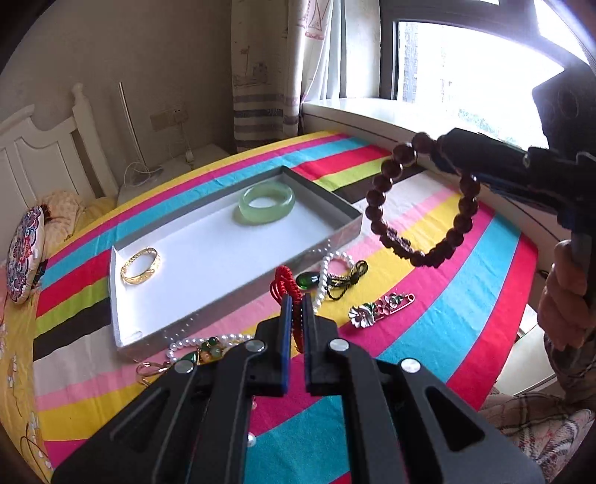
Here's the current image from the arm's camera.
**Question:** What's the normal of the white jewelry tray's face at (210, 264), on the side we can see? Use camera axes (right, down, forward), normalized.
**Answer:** (-0.04, -0.71, -0.71)

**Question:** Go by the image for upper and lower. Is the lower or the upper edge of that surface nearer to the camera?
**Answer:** Lower

